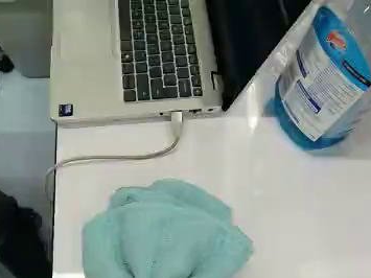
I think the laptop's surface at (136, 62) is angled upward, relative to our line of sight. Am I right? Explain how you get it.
Normal (right, down, forward): (0.08, -0.61, -0.79)
Result: Yes.
